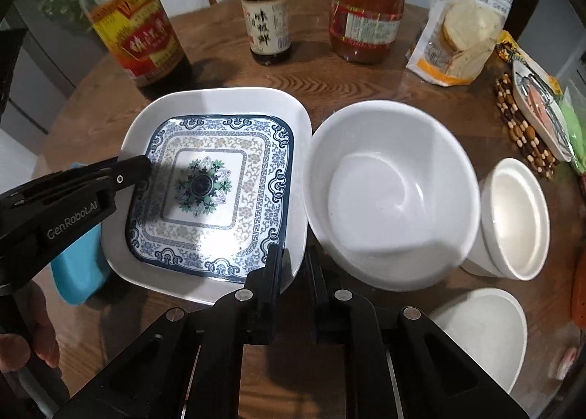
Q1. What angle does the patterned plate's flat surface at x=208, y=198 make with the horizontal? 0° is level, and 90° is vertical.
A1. 2°.

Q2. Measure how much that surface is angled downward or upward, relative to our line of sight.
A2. 18° upward.

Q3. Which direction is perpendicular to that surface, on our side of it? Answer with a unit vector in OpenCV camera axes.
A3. (-0.01, -0.24, -0.97)

